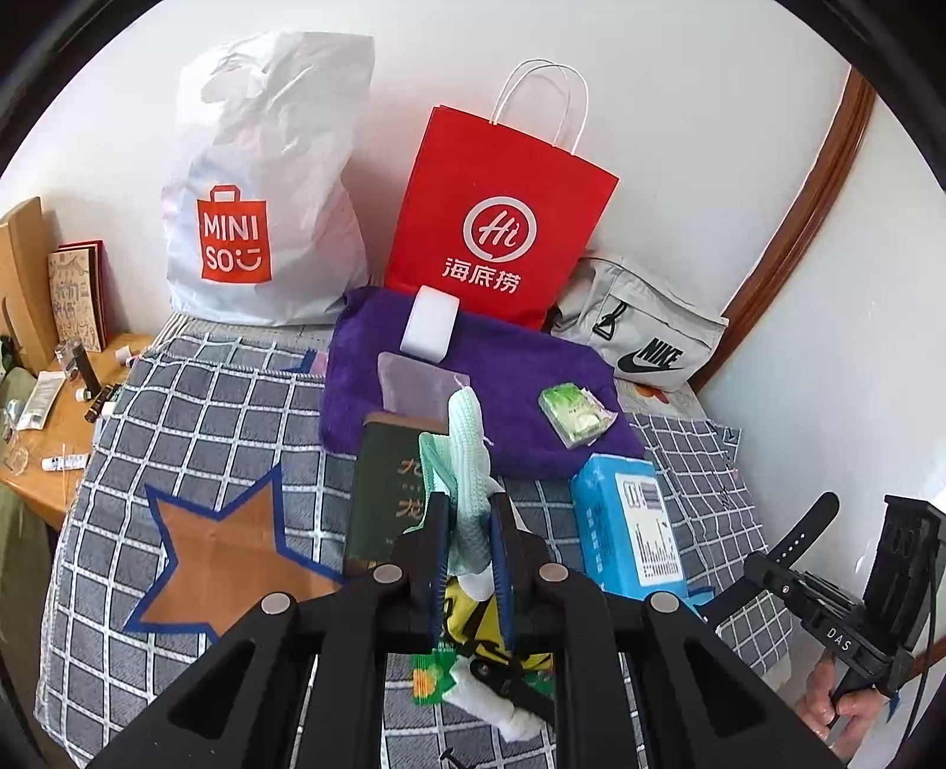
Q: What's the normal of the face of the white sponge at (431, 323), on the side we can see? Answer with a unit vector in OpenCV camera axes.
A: (0.34, -0.22, -0.92)
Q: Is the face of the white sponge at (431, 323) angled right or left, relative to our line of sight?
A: right
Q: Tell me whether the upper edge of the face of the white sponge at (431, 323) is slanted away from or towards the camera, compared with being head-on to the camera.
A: away from the camera
